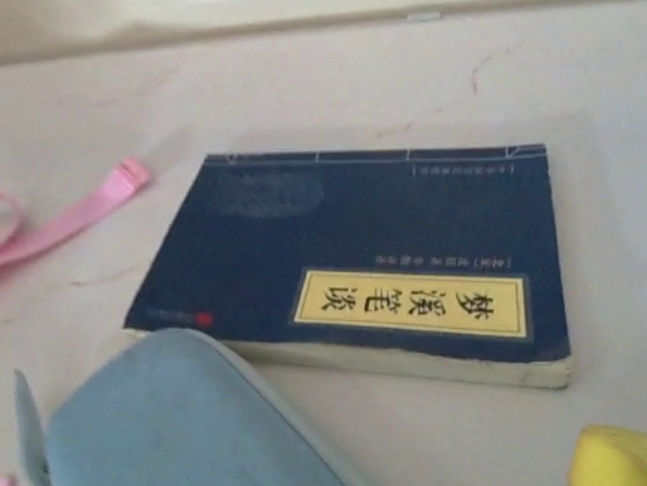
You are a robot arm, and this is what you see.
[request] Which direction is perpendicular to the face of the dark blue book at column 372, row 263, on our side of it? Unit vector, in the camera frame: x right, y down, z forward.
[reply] (-0.14, -0.69, -0.71)
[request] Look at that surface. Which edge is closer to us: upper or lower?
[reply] Lower
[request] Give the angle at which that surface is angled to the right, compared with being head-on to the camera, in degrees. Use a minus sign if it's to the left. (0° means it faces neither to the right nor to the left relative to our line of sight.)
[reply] -6
